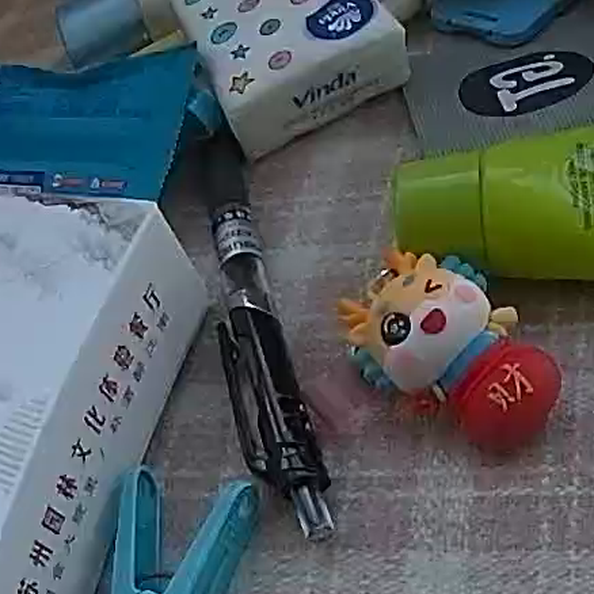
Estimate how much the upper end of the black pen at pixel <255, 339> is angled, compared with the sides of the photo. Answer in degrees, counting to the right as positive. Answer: -13
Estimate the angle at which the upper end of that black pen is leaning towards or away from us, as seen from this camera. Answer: away by 42°
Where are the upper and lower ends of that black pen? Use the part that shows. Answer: <216, 131> and <310, 544>
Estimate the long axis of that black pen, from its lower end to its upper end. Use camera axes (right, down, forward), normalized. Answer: (-0.21, -0.73, 0.66)
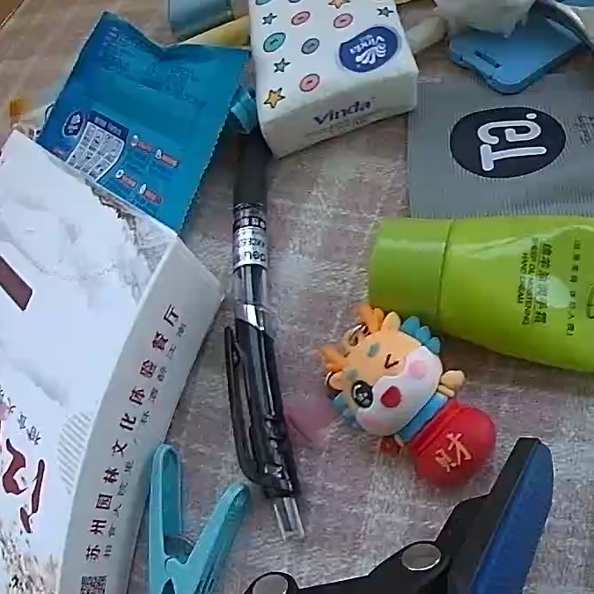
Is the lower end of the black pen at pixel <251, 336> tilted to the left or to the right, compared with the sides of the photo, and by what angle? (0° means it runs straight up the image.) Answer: right by 3°
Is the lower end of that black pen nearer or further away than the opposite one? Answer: nearer
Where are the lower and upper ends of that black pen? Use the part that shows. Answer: <283, 540> and <258, 129>
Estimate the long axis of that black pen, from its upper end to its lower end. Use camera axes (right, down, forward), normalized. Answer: (0.07, 0.90, -0.43)
